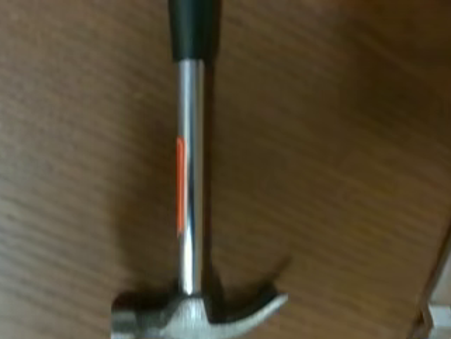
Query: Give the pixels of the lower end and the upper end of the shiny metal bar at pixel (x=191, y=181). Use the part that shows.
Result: (x=192, y=294) and (x=191, y=59)
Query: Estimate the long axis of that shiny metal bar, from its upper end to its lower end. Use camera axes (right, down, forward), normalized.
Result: [0.00, 1.00, 0.05]
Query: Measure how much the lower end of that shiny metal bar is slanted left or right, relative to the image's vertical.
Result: 0°
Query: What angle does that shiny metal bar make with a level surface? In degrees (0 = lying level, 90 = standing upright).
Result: 2°
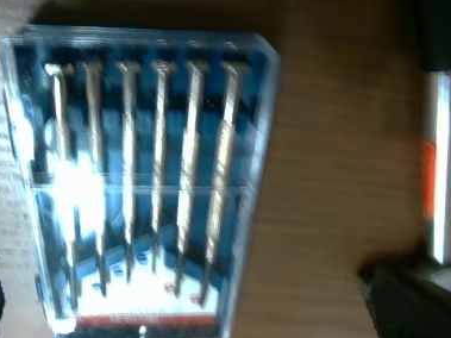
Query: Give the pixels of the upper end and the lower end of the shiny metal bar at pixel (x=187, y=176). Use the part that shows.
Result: (x=197, y=61) and (x=177, y=295)
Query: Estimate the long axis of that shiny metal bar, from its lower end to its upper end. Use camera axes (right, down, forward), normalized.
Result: [0.12, -0.82, -0.55]
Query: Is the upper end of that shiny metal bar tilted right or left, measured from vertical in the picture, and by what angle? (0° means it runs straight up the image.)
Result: 5° right
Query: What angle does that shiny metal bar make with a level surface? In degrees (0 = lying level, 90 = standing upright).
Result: 3°
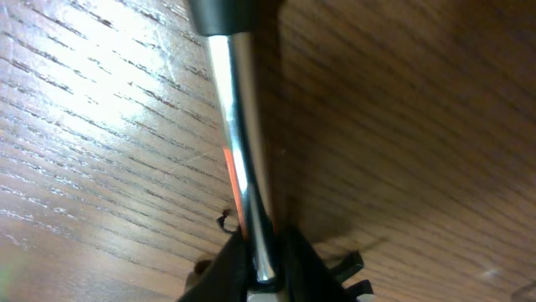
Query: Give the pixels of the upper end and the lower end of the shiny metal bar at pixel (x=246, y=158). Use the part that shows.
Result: (x=228, y=34) and (x=265, y=283)
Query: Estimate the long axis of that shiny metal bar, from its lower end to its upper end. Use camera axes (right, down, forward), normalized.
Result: [-0.09, -0.87, -0.48]
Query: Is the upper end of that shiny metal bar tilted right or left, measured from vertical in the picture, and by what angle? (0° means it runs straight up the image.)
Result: 8° left
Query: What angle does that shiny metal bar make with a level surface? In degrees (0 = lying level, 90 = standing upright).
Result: 6°
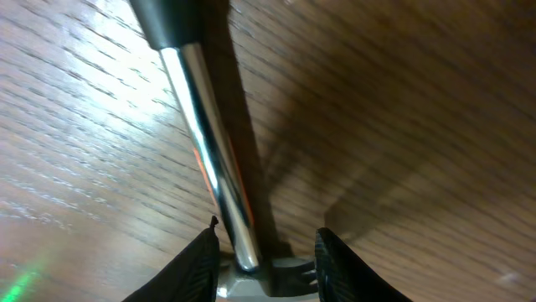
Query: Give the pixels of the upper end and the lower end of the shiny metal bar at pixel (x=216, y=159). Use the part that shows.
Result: (x=177, y=45) and (x=254, y=270)
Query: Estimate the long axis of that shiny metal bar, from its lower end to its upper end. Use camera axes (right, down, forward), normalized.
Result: [-0.18, -0.83, -0.52]
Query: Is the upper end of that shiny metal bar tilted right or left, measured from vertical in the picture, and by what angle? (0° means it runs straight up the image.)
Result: 19° left
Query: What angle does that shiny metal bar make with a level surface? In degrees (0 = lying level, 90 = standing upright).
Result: 3°
